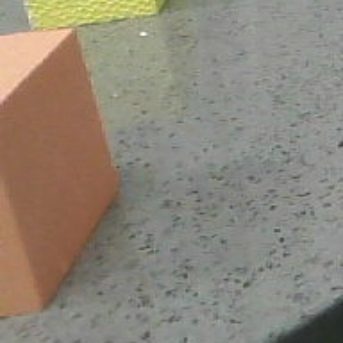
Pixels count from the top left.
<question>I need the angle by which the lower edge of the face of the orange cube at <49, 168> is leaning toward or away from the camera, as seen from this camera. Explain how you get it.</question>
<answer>Normal (right, down, forward): (0.93, -0.06, -0.35)
Result: 6 degrees toward</answer>
